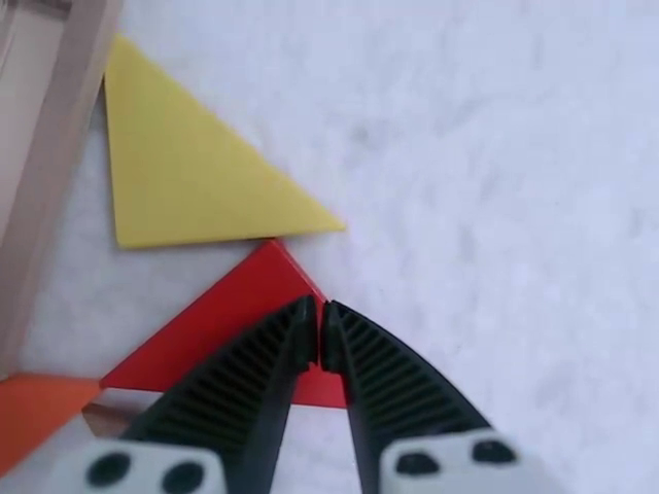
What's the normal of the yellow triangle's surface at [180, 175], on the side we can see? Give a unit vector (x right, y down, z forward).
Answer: x=-0.03, y=-0.02, z=-1.00
